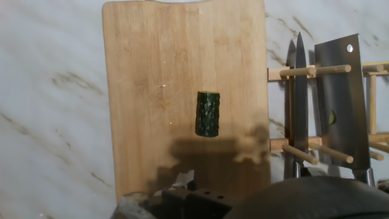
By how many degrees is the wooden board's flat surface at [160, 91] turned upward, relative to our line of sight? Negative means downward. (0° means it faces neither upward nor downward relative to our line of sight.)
0
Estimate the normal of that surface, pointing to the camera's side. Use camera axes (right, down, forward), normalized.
(0.07, 0.07, -1.00)
